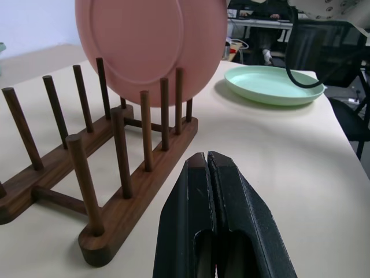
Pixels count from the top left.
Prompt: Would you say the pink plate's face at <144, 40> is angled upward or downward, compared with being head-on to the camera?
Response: downward

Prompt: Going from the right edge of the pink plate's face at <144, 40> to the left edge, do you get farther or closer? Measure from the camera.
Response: farther

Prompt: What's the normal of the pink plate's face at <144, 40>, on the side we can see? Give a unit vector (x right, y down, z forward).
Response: x=-0.35, y=0.51, z=-0.78

